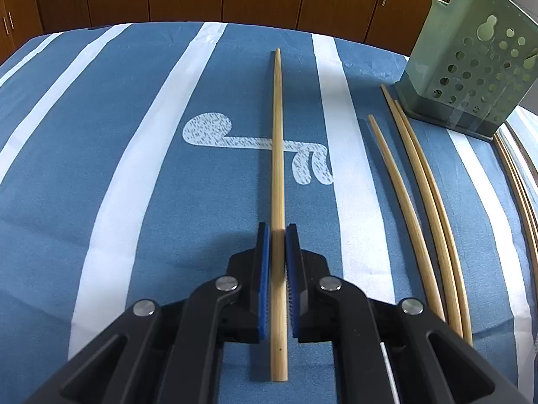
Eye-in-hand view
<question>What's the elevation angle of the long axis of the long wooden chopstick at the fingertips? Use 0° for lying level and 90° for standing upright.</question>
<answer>0 deg</answer>
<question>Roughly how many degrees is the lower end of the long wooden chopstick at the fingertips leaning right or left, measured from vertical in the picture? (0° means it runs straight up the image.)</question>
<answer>0 deg</answer>
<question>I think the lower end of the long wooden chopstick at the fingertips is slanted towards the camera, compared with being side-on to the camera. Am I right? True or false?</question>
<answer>true</answer>
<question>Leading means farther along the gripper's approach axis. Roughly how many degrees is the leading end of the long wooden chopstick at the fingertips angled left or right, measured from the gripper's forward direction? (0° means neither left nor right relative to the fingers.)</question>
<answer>0 deg</answer>
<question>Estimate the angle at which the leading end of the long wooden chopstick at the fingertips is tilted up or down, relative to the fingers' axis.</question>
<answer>36 deg up</answer>
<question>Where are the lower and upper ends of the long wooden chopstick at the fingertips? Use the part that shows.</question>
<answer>x=278, y=381 and x=277, y=48</answer>
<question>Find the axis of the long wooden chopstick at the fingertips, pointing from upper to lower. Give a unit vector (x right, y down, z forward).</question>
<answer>[-0.02, 0.85, -0.53]</answer>
